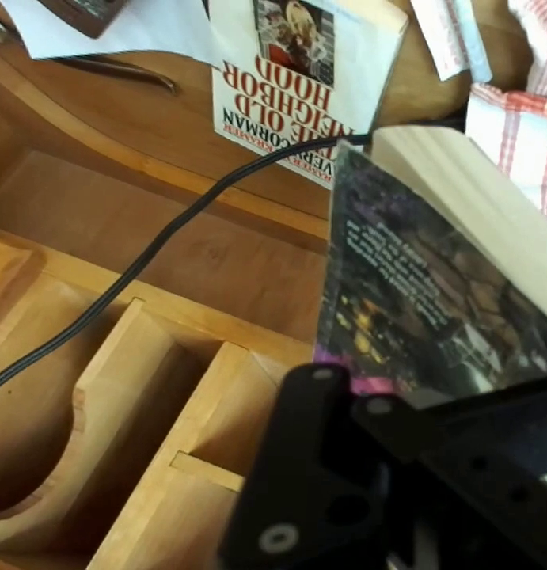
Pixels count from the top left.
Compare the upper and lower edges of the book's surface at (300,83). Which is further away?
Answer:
Lower.
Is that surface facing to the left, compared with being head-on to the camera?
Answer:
Yes.
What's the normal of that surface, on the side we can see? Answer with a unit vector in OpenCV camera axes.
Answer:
(-0.45, 0.82, -0.35)
